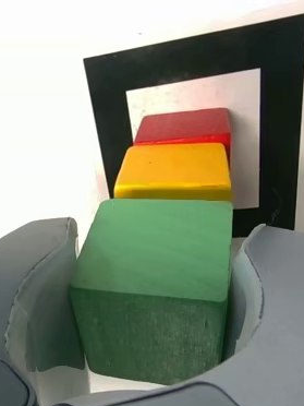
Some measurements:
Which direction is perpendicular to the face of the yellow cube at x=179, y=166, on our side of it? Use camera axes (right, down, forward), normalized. x=-0.06, y=-0.87, z=-0.49
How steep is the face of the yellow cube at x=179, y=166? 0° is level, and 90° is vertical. 87 degrees
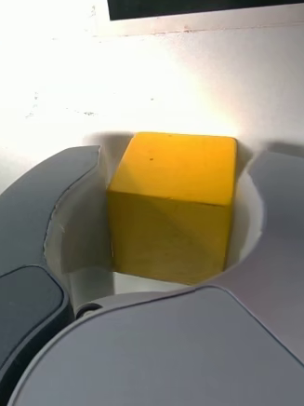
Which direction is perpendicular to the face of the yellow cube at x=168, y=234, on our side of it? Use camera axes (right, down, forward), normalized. x=-0.22, y=0.55, z=-0.80
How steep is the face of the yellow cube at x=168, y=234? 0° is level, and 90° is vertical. 5 degrees
